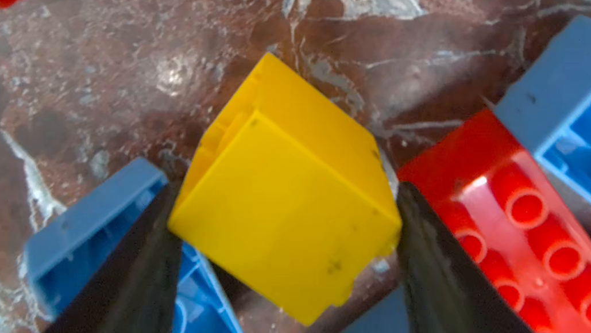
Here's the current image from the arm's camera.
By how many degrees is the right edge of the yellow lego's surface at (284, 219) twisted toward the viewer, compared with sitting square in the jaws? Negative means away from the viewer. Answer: 2
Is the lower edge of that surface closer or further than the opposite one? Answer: further
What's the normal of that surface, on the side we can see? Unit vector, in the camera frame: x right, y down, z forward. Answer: x=-0.01, y=0.51, z=-0.86
